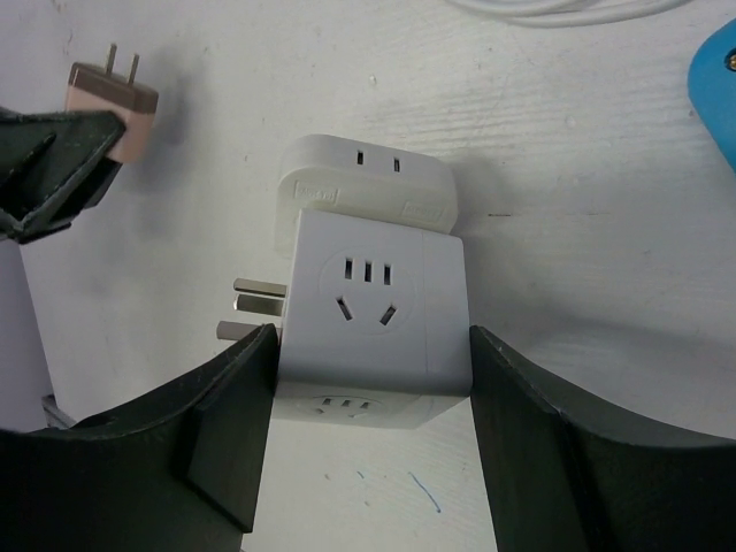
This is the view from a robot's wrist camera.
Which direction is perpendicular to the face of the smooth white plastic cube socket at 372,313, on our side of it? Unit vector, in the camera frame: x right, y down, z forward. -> x=0.25, y=-0.47, z=-0.84
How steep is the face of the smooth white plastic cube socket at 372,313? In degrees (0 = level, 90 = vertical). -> 68 degrees
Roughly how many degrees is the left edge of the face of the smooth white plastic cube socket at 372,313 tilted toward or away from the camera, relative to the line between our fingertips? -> 16 degrees toward
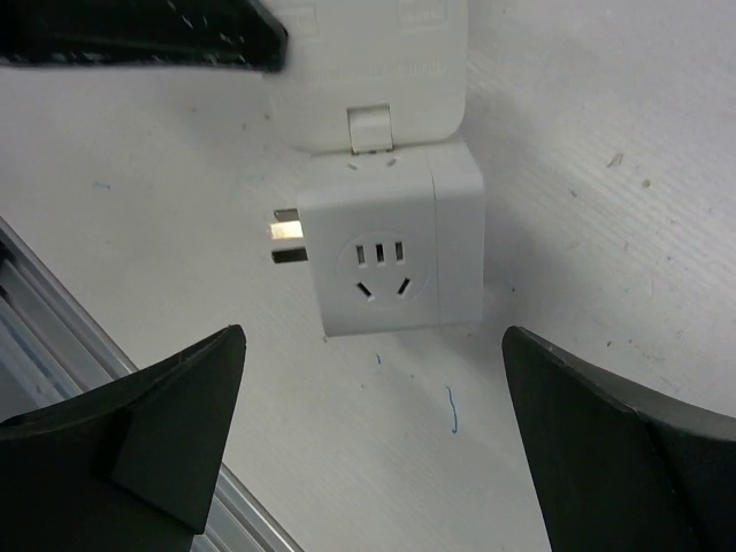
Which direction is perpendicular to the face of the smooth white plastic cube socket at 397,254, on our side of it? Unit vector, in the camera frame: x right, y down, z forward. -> x=-0.02, y=0.51, z=-0.86
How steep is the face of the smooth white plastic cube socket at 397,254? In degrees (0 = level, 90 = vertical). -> 32 degrees
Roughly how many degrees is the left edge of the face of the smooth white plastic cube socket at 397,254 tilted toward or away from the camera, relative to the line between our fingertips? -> 0 degrees
